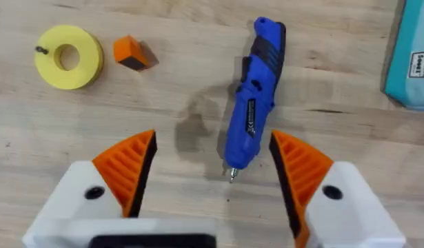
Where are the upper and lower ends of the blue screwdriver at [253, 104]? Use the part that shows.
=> [277, 19] and [231, 182]
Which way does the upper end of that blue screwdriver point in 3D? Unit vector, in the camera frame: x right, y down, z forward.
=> x=0.27, y=-0.96, z=-0.03
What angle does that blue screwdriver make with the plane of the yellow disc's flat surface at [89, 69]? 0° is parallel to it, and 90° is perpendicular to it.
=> 4°
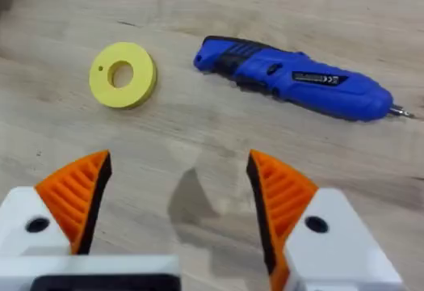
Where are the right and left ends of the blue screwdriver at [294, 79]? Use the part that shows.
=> [413, 117] and [197, 48]
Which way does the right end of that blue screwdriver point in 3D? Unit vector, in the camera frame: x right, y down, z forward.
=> x=0.90, y=0.39, z=-0.19
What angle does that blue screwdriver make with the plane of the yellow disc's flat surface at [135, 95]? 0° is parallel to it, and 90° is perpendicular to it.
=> 2°
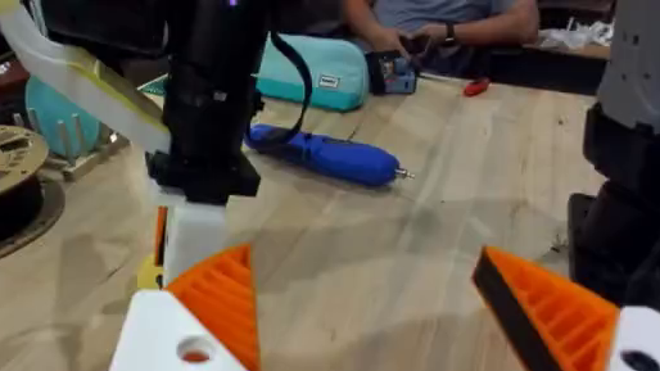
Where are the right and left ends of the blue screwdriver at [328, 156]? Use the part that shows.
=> [413, 175] and [246, 139]
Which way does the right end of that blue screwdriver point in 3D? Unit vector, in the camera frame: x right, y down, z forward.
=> x=0.88, y=0.23, z=-0.41
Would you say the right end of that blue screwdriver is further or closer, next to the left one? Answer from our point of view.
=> Closer
